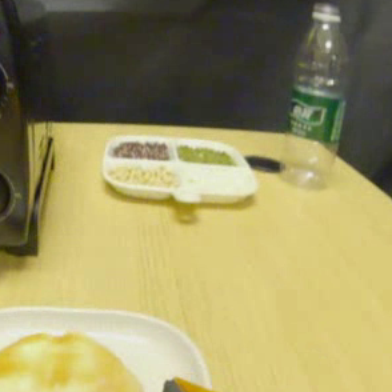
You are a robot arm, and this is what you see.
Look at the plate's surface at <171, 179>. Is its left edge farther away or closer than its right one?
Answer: Closer.
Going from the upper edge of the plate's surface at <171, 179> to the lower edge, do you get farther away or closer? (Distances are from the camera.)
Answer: Closer.
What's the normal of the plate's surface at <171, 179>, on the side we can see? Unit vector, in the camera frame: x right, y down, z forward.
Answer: (0.17, -0.85, -0.50)
